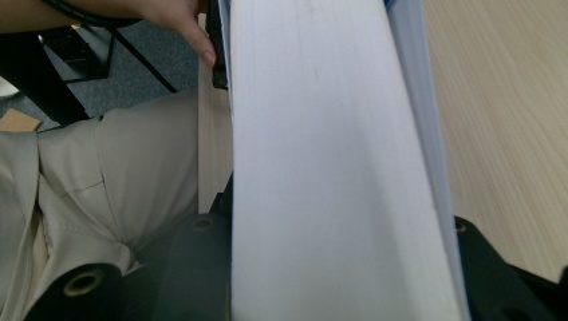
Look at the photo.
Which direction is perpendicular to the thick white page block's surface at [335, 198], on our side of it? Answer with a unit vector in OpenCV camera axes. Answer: (-0.07, -0.31, -0.95)
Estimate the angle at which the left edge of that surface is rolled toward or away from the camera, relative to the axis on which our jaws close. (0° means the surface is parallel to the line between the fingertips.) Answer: 4° away.
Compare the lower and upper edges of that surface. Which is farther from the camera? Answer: Upper.
